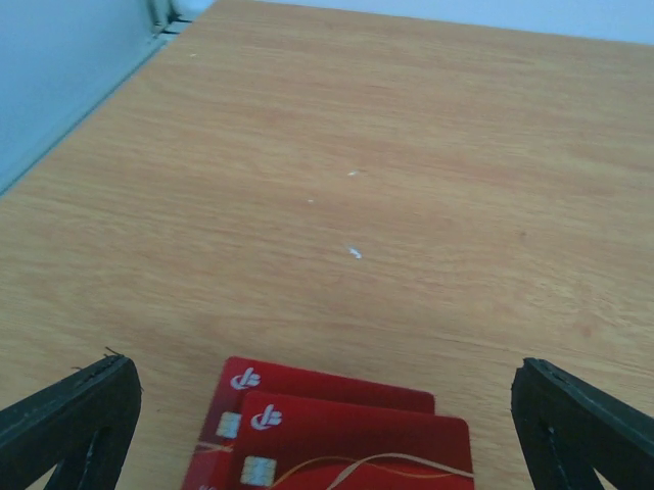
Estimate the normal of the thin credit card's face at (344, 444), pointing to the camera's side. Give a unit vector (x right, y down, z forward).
[0.02, -0.64, -0.77]
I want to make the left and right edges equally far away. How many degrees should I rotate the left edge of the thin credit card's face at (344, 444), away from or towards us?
Turn it 4° away from us
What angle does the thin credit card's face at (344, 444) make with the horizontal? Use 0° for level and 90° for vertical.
0°
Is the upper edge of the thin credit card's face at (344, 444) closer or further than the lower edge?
Further
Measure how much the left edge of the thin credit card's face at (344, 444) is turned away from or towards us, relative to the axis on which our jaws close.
1° towards
